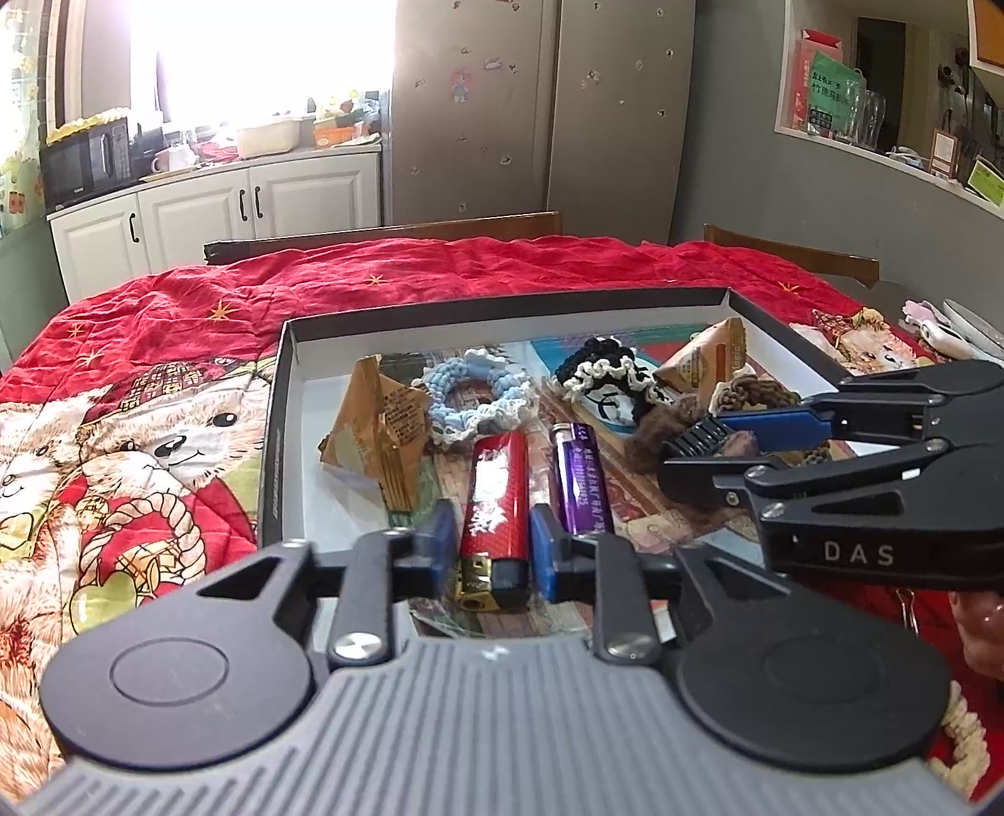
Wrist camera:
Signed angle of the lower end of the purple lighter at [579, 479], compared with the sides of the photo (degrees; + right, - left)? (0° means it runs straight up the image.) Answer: 7
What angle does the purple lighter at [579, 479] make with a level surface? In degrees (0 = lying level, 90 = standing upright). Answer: 2°.
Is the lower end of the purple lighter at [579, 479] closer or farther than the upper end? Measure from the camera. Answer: Closer.
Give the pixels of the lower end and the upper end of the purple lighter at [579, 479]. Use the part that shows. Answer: [586, 536] and [572, 421]
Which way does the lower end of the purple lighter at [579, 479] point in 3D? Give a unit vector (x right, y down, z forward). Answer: (-0.04, 0.59, -0.81)
